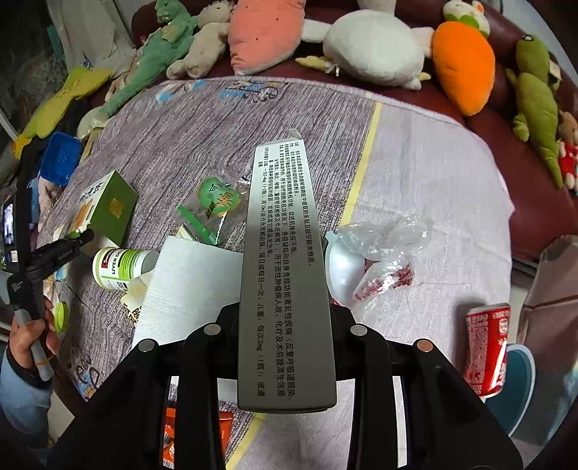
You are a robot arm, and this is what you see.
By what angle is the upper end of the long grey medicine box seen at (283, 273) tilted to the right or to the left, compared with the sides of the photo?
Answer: to the left by 2 degrees
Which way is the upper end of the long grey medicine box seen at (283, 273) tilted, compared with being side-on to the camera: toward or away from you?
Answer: away from me
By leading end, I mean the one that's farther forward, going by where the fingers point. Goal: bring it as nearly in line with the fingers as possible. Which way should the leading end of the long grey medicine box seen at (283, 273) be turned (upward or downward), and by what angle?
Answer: turn it downward by 38 degrees
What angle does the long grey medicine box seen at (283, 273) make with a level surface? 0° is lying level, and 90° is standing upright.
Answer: 13 degrees
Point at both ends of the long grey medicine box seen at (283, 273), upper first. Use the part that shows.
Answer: (280, 130) and (287, 414)
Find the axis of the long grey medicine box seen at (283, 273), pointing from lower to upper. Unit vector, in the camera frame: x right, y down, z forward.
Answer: (-0.04, -0.80, 0.60)
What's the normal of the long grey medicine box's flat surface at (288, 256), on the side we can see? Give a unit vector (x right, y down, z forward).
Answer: (-0.10, -0.58, -0.81)
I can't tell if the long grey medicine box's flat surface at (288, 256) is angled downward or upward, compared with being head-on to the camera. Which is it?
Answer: upward
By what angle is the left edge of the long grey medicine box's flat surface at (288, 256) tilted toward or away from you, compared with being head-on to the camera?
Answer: away from me by 7 degrees
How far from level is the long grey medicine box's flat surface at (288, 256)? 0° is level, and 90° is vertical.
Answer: 12 degrees
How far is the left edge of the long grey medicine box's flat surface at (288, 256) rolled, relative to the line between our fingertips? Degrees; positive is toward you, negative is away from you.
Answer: -7
